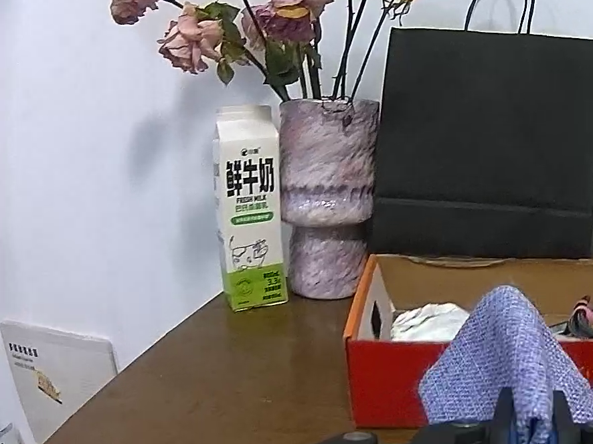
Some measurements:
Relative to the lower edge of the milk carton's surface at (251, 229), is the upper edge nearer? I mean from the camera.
Yes.

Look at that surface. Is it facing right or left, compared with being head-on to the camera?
Right.

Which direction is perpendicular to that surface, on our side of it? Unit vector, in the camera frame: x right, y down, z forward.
[0.26, 0.15, -0.95]

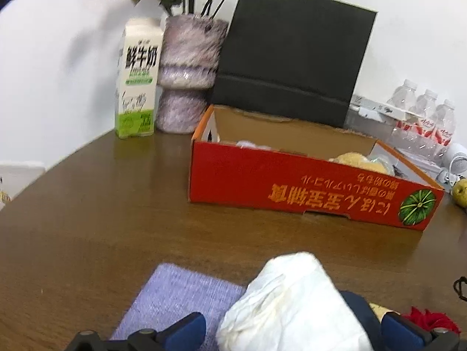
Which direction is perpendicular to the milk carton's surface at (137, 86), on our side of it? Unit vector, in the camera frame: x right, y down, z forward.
[0.49, 0.39, -0.78]

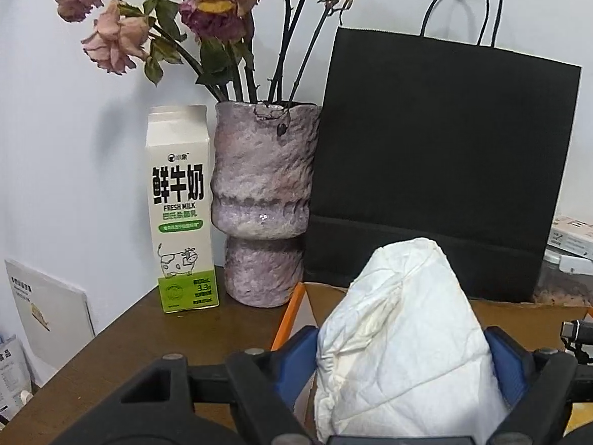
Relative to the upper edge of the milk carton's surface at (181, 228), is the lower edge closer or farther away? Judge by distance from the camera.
Farther away.

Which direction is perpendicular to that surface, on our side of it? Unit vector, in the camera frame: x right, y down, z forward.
[0.31, 0.30, -0.90]

